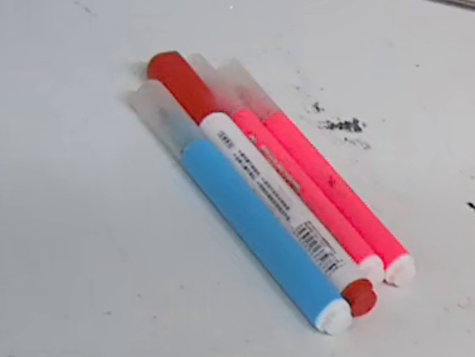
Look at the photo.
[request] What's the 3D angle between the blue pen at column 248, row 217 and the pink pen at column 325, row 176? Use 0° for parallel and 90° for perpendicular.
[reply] 2°
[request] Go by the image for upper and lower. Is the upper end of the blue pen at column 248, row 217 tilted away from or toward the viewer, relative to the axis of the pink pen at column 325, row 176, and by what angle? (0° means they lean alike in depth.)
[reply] away by 2°
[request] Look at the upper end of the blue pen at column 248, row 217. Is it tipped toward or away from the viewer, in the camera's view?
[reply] away
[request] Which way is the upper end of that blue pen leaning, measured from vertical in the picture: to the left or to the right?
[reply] left
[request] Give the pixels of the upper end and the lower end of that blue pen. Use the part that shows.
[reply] column 138, row 85 and column 344, row 330
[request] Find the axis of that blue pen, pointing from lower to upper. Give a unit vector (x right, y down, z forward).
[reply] [-0.47, -0.56, 0.68]
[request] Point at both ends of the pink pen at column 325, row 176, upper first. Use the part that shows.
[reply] column 226, row 63 and column 411, row 275
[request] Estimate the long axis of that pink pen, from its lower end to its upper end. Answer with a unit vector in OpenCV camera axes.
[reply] [-0.49, -0.58, 0.65]
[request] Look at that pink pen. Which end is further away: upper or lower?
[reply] upper
